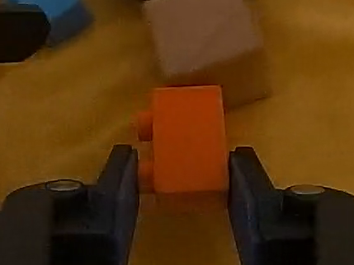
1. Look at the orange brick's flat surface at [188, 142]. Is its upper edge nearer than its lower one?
no
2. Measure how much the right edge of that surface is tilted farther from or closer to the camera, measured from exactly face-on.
4 deg closer
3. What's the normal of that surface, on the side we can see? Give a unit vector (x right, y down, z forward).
(-0.08, -0.49, -0.87)
